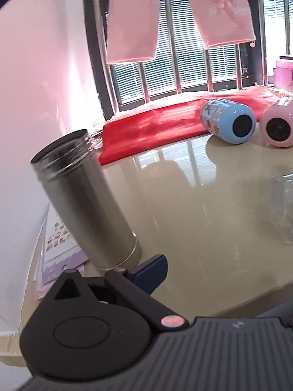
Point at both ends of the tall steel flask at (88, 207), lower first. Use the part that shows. (129, 269) and (57, 139)
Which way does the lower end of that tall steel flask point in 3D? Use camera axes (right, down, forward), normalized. (0.33, 0.79, 0.51)
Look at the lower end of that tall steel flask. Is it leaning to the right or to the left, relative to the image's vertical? right
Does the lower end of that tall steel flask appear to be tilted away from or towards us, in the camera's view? away
